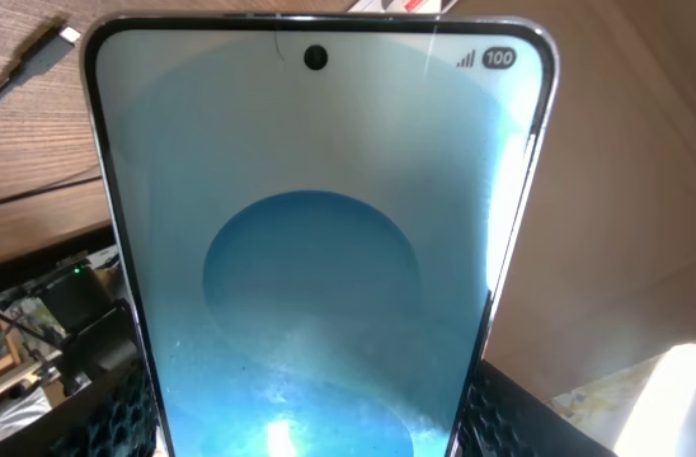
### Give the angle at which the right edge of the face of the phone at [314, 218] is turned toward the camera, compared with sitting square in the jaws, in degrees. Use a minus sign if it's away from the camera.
1

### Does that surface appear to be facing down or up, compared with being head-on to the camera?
Down

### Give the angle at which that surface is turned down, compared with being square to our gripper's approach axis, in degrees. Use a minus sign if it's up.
-2

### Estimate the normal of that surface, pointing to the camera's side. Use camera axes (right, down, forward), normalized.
[0.07, 0.41, -0.91]

